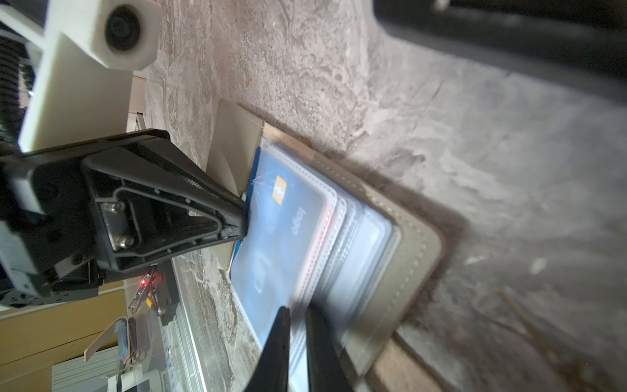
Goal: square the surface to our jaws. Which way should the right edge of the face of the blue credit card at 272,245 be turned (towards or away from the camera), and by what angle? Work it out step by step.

Normal (right, down, forward): x=-0.67, y=0.03, z=-0.74
Line between the fingertips: x=1.00, y=0.00, z=0.07
Result: Turn it away from the camera by 47°.

